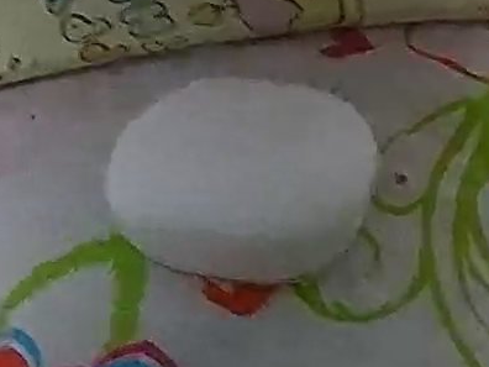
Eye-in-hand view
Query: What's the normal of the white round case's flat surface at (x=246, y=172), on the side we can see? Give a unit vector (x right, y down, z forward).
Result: (-0.10, -0.65, -0.76)
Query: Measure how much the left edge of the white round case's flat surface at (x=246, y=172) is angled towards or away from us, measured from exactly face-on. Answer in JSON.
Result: {"direction": "away", "degrees": 7}
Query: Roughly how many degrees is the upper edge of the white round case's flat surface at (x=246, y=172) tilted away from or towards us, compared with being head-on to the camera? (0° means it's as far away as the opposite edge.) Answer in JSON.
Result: {"direction": "away", "degrees": 41}
